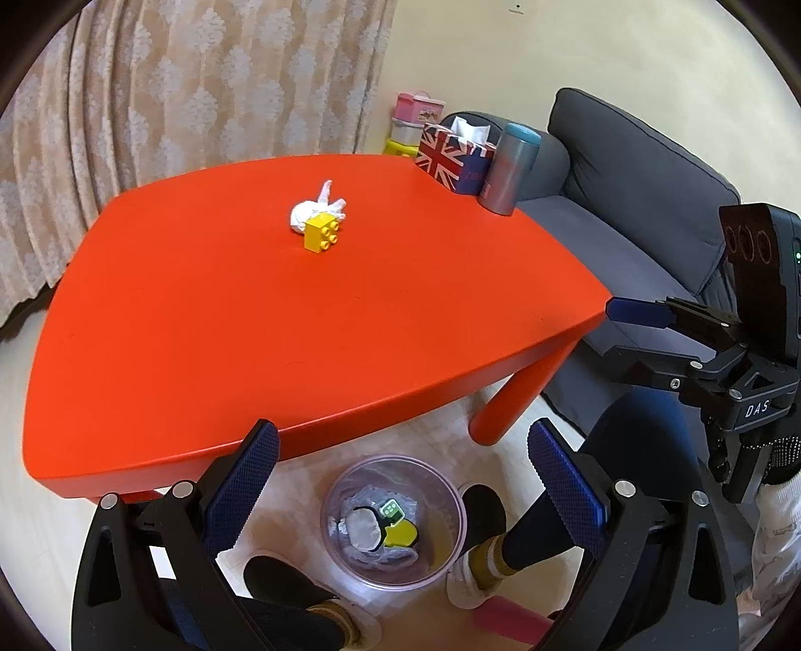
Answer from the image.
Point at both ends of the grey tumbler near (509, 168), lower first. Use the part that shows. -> (493, 212) and (525, 125)
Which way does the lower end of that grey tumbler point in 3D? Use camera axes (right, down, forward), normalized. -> (-0.18, 0.69, 0.70)
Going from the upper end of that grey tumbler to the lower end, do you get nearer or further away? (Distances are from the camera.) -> further away
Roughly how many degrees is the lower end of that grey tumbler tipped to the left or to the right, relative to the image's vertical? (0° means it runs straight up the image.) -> to the left by 20°
